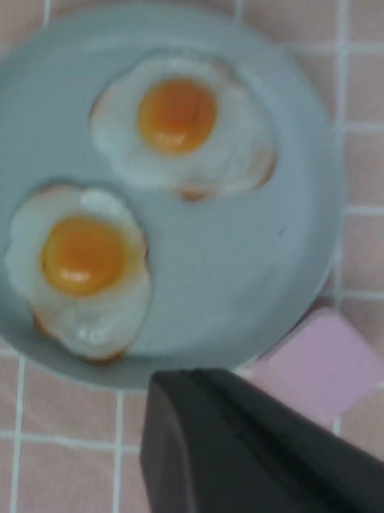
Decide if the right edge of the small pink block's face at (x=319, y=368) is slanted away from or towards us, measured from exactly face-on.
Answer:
away
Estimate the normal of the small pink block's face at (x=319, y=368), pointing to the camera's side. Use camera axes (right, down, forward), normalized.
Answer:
[0.17, -0.15, -0.97]
